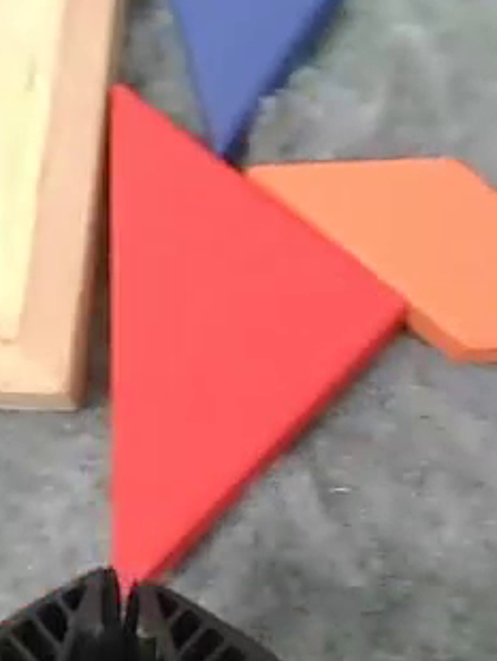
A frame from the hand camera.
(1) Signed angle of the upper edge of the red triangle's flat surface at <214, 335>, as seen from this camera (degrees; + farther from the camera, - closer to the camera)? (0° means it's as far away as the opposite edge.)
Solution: 24
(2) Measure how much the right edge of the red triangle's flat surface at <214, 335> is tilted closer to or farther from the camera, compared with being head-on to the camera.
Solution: 2° closer to the camera.
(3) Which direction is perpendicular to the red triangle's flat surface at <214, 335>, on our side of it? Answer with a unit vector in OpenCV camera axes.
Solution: (0.00, -0.41, -0.91)
